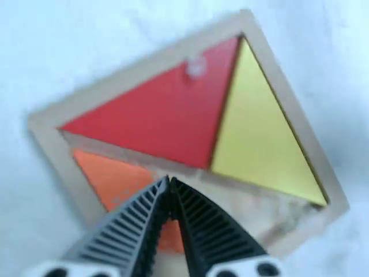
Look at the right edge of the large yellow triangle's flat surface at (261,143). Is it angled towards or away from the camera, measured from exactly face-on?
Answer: away from the camera
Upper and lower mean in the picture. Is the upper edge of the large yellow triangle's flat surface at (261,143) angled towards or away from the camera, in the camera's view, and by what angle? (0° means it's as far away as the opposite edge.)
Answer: 0°
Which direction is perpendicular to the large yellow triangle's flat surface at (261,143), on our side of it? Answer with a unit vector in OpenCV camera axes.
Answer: [0.21, -0.02, -0.98]
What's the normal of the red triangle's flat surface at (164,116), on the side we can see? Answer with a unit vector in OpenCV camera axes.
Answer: [0.19, -0.02, -0.98]
